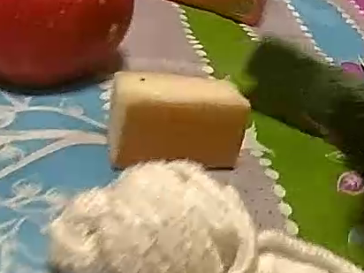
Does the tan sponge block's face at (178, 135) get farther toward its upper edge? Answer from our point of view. Nope
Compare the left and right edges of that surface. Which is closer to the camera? Left
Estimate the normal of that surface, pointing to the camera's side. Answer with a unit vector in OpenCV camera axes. [0.31, 0.32, -0.89]
